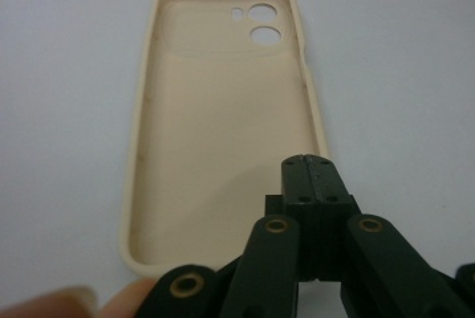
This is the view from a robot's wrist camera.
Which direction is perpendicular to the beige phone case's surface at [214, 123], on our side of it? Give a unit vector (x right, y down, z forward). x=-0.09, y=-0.45, z=-0.89
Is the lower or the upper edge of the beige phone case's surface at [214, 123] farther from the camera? Upper.
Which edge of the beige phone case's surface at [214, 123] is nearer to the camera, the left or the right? Right.
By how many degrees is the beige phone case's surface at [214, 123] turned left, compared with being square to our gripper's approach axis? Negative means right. -3
